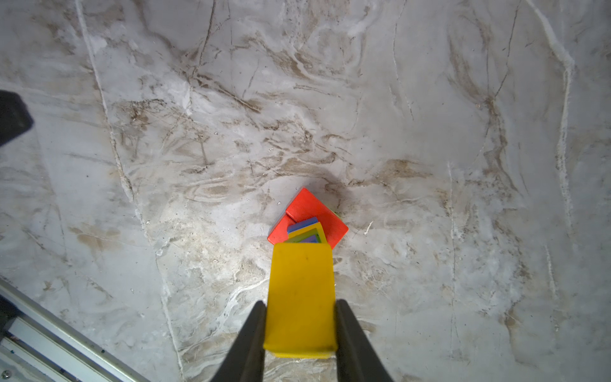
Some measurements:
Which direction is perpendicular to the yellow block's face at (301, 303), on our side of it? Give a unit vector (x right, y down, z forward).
[0.01, -0.63, -0.78]

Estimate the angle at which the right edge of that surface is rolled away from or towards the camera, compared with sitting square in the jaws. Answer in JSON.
{"direction": "towards", "degrees": 1}

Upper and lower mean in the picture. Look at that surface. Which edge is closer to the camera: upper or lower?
lower

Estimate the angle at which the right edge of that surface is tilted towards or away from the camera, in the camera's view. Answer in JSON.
{"direction": "none", "degrees": 0}

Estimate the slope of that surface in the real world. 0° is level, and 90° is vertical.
44 degrees

